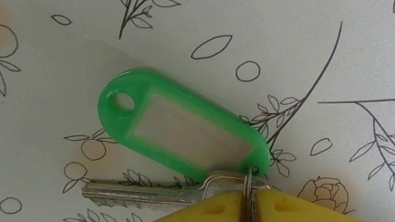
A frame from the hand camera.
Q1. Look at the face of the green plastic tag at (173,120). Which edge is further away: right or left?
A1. Left.

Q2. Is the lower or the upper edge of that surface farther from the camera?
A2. Lower.

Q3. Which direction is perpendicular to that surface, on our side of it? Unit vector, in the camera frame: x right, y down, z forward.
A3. [-0.12, 0.43, -0.89]

